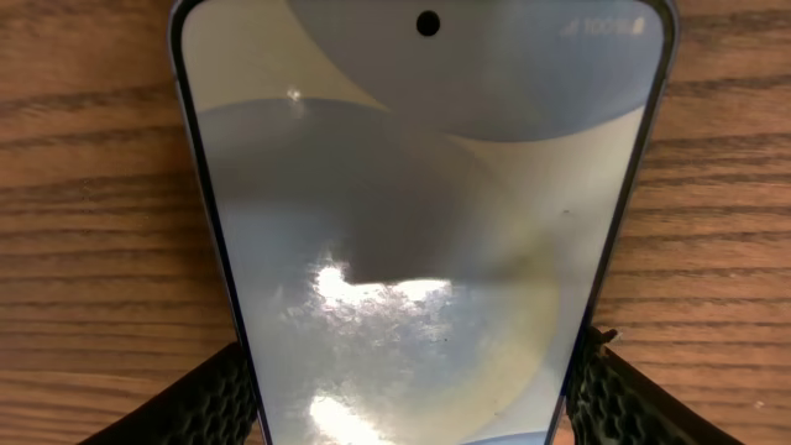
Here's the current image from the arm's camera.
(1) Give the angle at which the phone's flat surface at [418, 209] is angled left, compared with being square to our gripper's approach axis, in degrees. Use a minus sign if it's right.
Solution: 0
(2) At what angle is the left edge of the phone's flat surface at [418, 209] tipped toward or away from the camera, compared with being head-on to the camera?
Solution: 3° toward
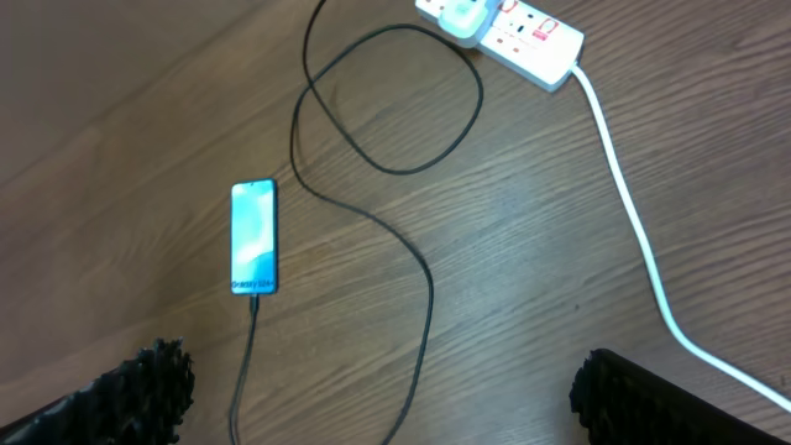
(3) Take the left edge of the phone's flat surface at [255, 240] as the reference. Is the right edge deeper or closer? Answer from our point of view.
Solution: Closer
